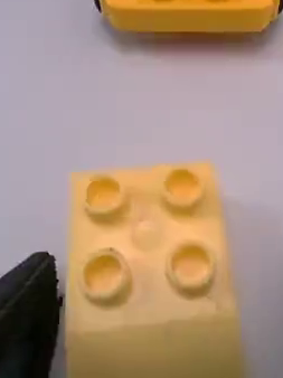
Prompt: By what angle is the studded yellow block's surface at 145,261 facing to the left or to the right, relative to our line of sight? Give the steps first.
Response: Normal (right, down, forward): [-0.05, -0.43, -0.90]
Result: Left by 3 degrees

